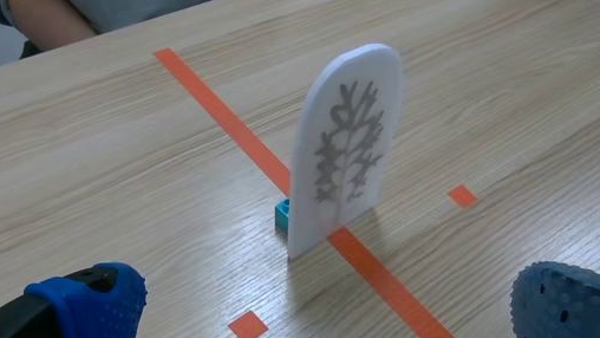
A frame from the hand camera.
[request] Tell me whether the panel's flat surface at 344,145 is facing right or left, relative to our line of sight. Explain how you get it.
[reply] Normal (right, down, forward): [0.64, 0.53, -0.55]
Result: right
